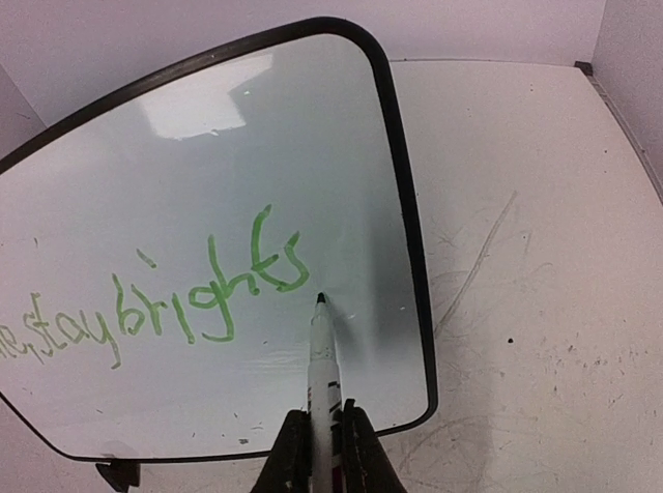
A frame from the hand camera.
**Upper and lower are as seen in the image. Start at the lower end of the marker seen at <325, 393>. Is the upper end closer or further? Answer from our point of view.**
Further

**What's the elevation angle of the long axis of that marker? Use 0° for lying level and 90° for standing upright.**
34°

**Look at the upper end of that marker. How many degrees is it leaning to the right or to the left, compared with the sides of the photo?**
To the left by 1°

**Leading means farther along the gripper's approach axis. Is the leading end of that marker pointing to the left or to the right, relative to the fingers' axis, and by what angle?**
0°

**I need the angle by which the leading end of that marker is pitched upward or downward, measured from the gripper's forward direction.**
Downward by 4°

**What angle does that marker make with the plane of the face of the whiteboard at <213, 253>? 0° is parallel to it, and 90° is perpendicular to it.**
86°

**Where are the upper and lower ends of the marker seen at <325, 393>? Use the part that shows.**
<323, 293> and <327, 492>

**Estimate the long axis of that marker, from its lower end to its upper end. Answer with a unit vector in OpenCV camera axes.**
x=-0.03, y=-0.37, z=0.93

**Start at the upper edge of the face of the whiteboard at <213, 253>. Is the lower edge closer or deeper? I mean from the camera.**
Deeper

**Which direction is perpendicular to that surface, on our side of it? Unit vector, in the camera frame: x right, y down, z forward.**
x=0.06, y=0.43, z=-0.90

